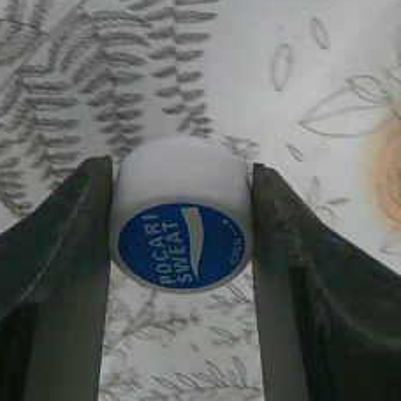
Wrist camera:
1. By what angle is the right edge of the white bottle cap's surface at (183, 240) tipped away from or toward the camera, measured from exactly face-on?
1 degree toward the camera
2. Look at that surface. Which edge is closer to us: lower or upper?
the upper edge
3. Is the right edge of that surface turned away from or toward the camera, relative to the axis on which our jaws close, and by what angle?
0 degrees
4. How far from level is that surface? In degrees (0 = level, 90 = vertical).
20 degrees
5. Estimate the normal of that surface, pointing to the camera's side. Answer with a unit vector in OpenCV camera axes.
x=0.00, y=0.65, z=-0.76
